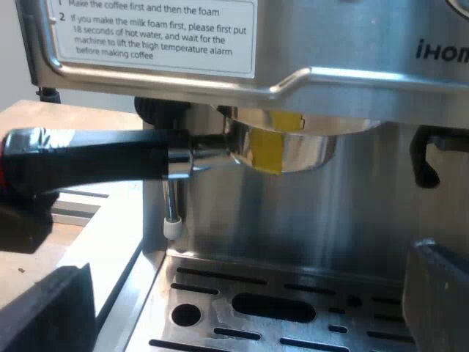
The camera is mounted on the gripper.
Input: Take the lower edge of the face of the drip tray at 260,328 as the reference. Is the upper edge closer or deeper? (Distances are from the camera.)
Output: Deeper
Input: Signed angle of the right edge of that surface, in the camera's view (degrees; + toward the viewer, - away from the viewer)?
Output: -5
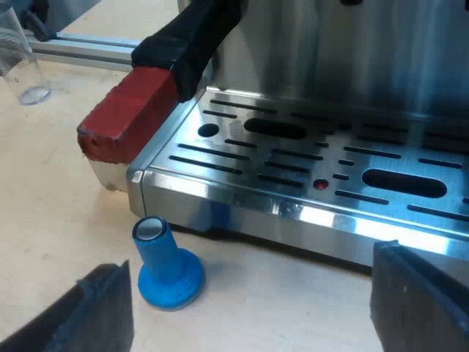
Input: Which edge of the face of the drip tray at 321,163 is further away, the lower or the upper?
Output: Upper
